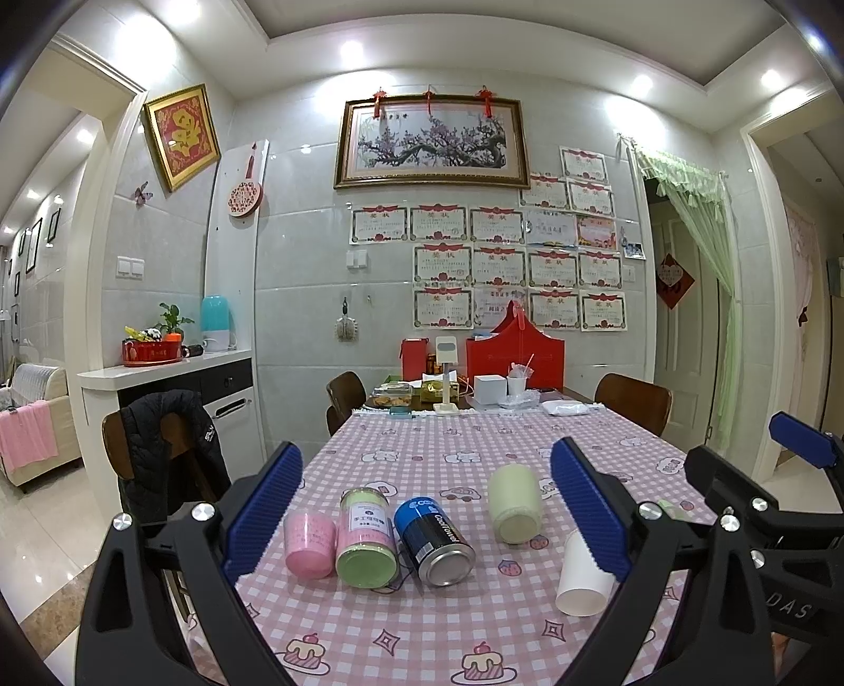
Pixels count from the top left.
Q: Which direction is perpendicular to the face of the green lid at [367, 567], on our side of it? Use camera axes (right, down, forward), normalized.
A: x=0.15, y=0.02, z=-0.99
